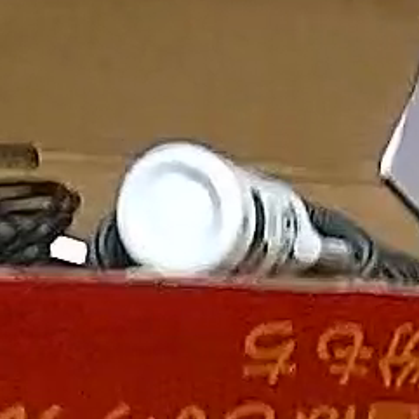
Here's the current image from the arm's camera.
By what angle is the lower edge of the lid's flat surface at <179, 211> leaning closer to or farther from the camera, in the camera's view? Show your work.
Normal (right, down, forward): x=-0.28, y=-0.12, z=-0.95
Result: 7° closer
